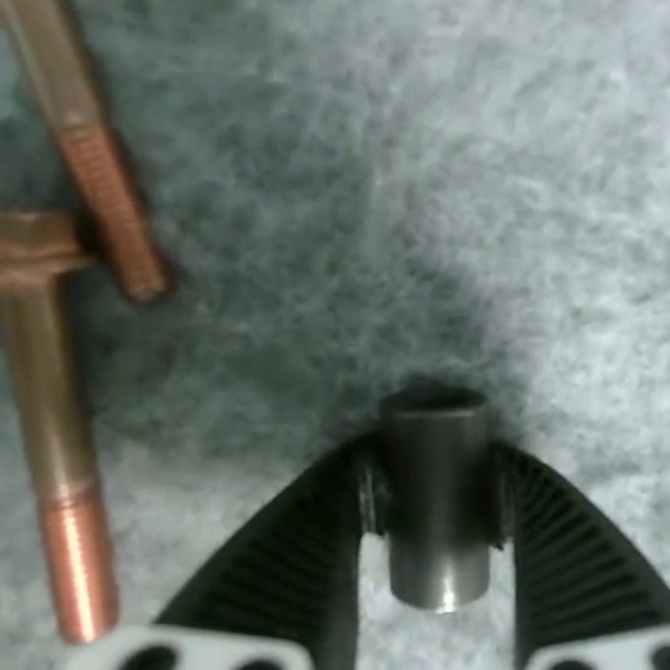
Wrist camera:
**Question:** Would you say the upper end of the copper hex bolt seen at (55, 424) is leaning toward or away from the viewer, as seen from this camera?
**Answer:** Toward

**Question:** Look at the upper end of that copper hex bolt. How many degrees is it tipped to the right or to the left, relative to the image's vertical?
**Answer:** Left by 11 degrees

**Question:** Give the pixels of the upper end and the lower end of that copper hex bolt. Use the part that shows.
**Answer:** (16, 212) and (97, 638)

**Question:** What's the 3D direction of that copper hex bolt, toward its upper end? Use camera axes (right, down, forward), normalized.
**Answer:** (-0.08, -0.97, -0.22)

